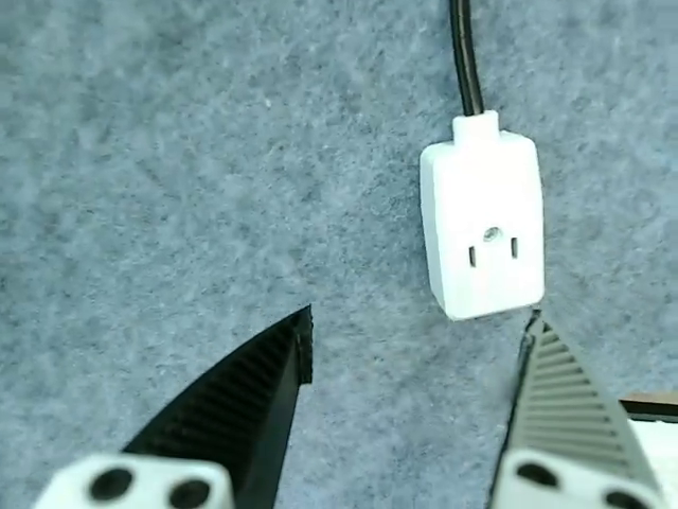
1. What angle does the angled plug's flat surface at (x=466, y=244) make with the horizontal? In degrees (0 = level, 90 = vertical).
5 degrees.
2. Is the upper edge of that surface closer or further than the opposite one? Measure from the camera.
Closer.
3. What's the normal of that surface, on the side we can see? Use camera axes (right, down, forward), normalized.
(0.04, 0.43, -0.90)
